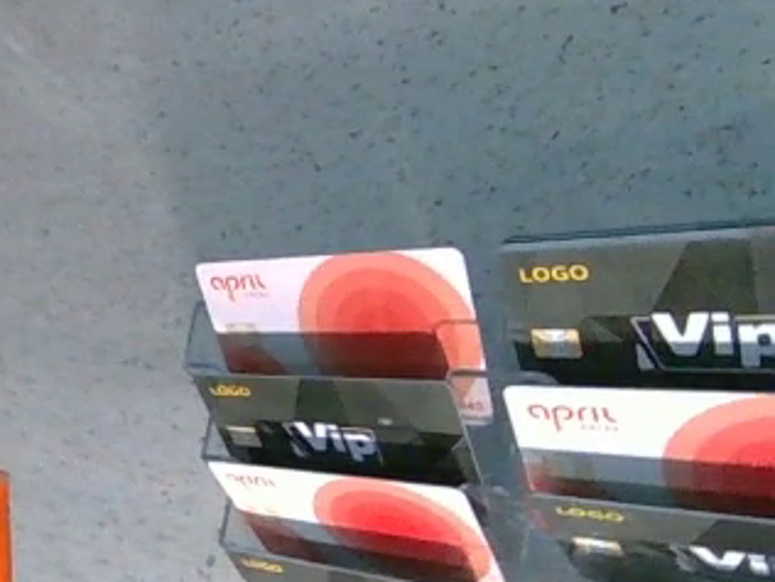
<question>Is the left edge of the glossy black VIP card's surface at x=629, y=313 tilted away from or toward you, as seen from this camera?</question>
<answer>away</answer>
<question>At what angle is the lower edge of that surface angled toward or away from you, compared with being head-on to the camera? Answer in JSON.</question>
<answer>{"direction": "away", "degrees": 35}</answer>
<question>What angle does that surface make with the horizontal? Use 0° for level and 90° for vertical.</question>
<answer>58 degrees</answer>
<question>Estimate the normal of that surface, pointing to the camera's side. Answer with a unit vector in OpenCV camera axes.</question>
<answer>x=-0.38, y=0.54, z=-0.75</answer>
